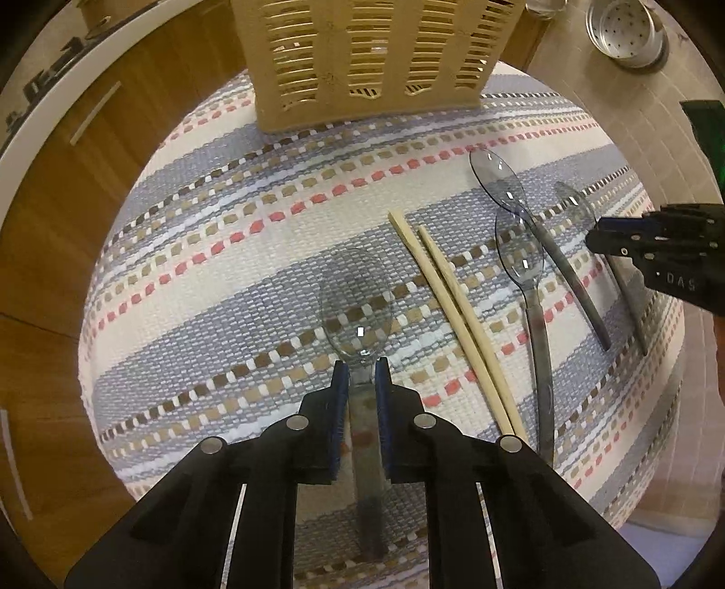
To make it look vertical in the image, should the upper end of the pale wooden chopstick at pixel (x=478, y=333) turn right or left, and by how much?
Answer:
Turn it 26 degrees right
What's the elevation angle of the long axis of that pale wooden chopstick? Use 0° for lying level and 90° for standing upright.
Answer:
0 degrees
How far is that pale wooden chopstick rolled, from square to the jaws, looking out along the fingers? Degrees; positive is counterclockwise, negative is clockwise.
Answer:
29
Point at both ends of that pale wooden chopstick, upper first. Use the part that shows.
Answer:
(x=419, y=226) and (x=524, y=444)
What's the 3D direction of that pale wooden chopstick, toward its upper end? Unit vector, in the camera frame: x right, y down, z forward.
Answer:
x=-0.44, y=-0.88, z=0.19
